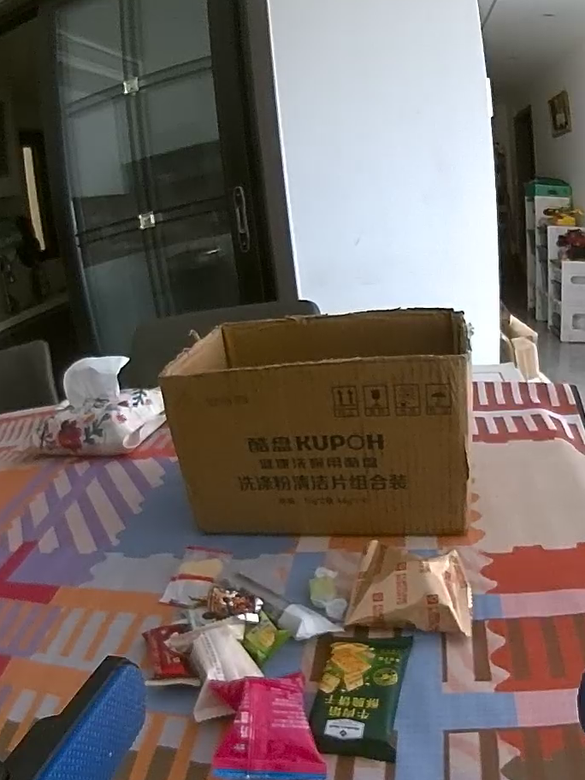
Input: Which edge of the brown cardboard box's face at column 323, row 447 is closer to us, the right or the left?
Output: Right
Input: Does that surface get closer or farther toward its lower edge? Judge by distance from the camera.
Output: Farther
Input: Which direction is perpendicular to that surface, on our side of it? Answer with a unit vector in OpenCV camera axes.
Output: x=-0.24, y=0.39, z=-0.89
